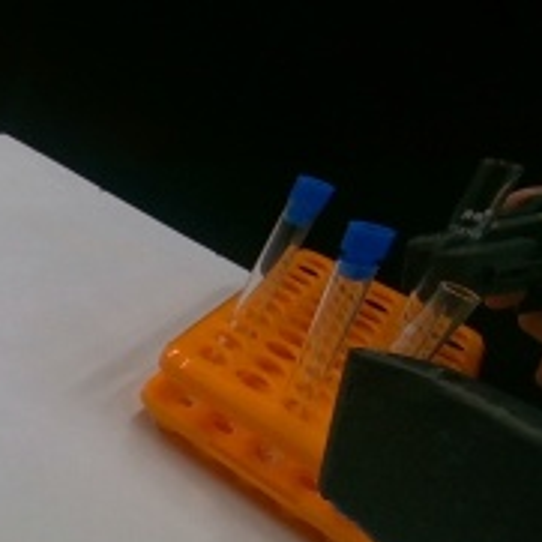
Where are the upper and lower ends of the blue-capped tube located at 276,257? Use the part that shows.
317,180 and 237,328

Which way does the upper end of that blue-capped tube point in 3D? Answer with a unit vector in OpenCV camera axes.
x=0.39, y=-0.83, z=-0.40

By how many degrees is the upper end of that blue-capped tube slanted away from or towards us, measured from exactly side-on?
23° towards us

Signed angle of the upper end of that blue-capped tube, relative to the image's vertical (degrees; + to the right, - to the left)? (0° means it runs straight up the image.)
29

